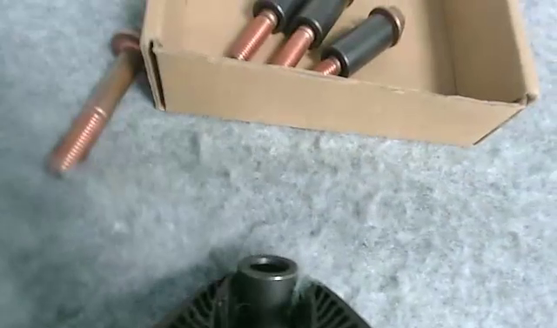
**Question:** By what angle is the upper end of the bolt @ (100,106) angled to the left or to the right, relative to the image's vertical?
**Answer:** 32° to the right

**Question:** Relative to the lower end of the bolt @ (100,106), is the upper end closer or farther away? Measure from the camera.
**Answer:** farther away

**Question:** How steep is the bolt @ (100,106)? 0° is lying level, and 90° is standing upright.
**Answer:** 6°

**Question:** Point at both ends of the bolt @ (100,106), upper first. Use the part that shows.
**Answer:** (142,38) and (58,174)

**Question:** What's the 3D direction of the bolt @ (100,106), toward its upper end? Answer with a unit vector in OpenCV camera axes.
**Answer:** x=0.36, y=-0.84, z=0.40

